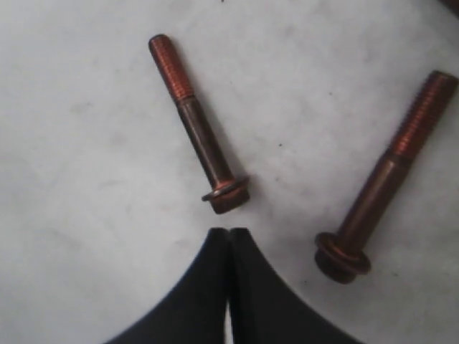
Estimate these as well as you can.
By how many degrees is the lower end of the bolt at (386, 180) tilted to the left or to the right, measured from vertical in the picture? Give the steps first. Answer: Ends: lower (330, 277); upper (447, 74)
Result: To the left by 30 degrees
